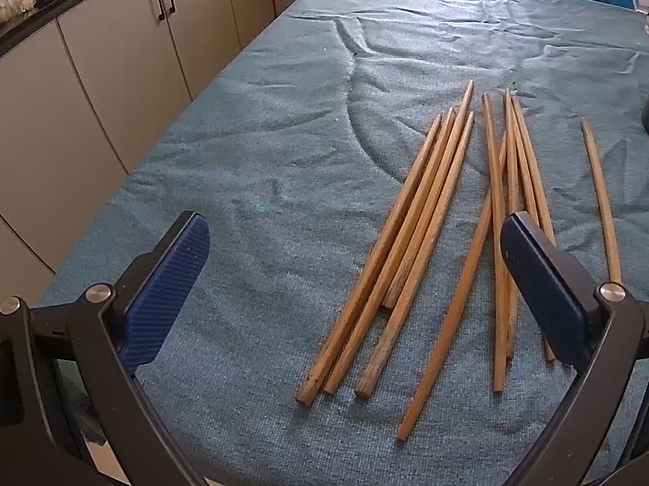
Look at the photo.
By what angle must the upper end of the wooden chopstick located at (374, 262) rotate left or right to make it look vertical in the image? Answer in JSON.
{"turn": "left", "degrees": 26}
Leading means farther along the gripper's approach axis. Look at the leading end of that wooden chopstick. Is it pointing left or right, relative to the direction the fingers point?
right
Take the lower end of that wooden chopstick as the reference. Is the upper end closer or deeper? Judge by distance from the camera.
deeper
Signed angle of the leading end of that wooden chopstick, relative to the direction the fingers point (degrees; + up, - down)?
22
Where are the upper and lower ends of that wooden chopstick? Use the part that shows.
(439, 114) and (300, 402)
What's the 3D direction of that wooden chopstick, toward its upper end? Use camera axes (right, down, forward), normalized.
(0.45, -0.76, 0.46)
